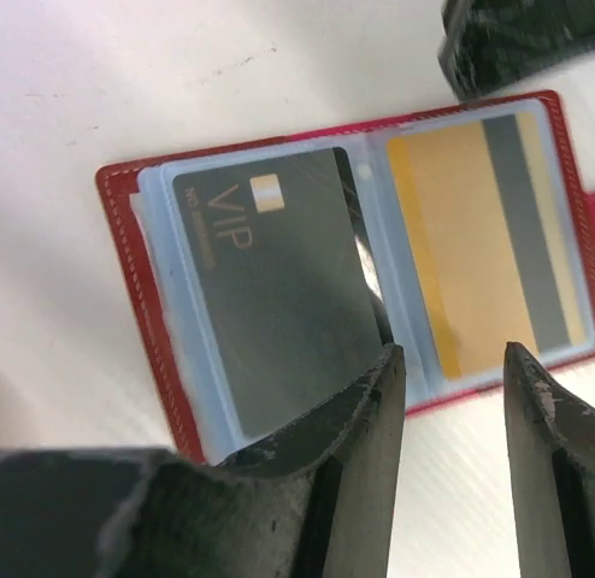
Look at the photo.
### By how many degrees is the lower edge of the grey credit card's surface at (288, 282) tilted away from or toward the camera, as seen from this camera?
0°

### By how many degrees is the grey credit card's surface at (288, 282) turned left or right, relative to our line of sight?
4° left

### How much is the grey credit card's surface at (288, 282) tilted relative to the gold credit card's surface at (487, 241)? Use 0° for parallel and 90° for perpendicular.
0°

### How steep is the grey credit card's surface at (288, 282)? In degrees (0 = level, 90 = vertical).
0°

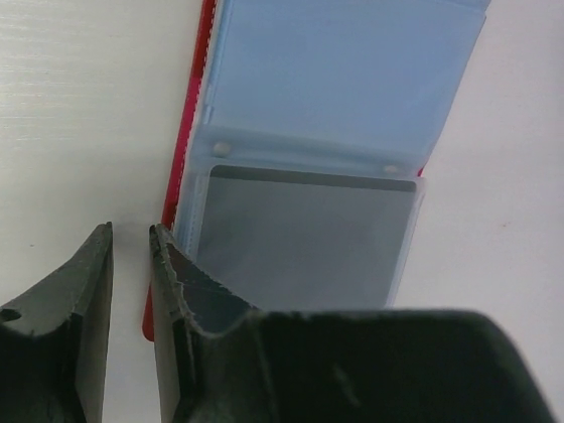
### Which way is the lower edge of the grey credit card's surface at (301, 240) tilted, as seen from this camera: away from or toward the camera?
away from the camera

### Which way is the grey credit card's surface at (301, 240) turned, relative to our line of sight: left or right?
right

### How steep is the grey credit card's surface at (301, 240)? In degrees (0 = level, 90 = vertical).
1°

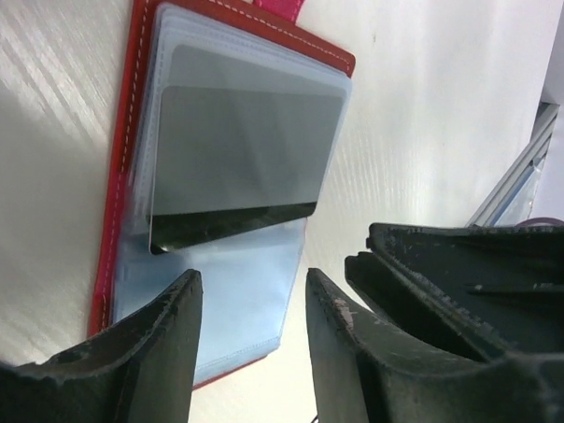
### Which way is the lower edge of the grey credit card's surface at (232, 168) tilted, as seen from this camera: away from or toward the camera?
away from the camera

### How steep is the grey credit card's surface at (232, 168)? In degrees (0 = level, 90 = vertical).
2°

